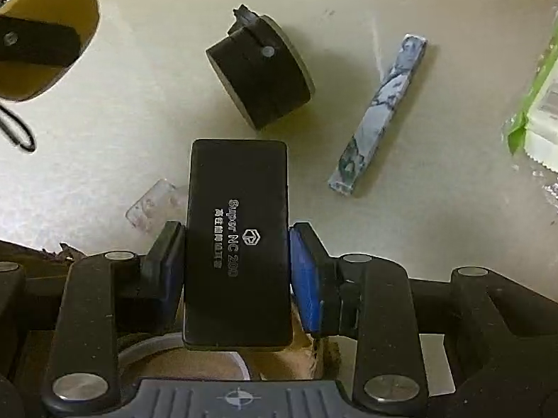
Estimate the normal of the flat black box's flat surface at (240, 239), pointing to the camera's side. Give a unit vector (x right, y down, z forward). (0.02, -0.48, -0.88)
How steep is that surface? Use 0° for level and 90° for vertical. 13°.
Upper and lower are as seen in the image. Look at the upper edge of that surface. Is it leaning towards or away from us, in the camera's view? Away from us.
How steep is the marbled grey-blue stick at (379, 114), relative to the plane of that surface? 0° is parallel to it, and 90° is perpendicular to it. 7°.
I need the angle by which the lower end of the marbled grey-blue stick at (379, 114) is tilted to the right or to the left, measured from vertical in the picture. 28° to the left.
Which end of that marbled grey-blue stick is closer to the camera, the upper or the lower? The lower end.
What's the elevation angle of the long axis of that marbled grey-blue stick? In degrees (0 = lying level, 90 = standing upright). 0°.
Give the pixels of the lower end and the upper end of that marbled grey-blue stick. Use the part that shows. (336, 192) and (419, 35)
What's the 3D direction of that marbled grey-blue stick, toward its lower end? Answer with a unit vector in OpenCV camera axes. (-0.50, 0.81, -0.31)
